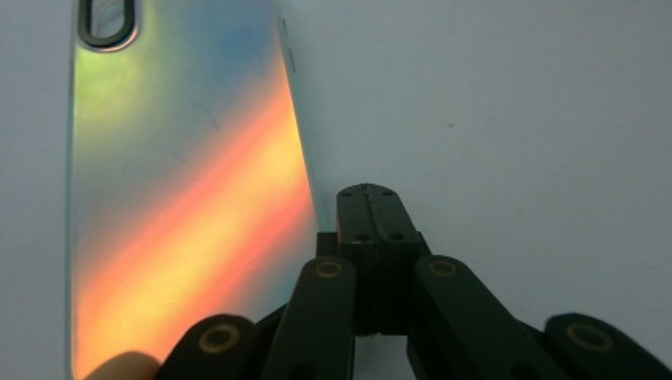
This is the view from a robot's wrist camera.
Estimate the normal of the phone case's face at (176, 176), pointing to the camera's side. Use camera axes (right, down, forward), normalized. x=0.05, y=-0.30, z=-0.95
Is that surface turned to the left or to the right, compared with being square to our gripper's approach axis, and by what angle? right by 4°
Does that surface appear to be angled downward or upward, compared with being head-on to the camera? up
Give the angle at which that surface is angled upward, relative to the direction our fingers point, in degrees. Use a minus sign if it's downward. 35
